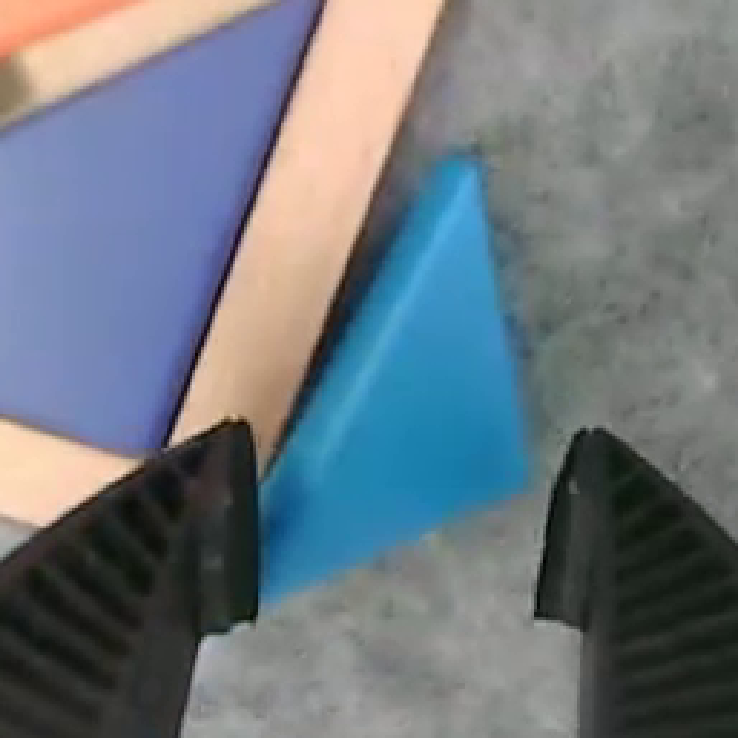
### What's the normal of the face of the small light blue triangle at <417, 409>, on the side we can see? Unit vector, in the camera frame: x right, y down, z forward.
x=0.18, y=0.27, z=-0.94

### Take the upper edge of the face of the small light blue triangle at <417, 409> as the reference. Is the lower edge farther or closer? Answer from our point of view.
Farther

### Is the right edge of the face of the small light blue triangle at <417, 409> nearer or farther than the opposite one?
Farther

